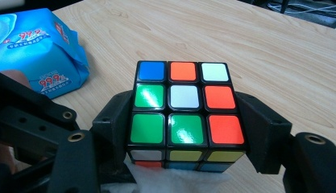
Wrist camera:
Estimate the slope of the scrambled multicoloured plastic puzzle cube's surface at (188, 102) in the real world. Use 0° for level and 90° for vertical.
7 degrees

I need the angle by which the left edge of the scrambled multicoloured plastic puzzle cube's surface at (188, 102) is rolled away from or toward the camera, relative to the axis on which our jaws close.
0 degrees

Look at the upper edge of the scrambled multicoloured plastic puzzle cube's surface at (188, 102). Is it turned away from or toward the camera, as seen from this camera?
away from the camera

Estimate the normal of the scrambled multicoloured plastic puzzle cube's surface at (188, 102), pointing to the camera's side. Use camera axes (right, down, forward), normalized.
[0.01, -0.56, -0.83]

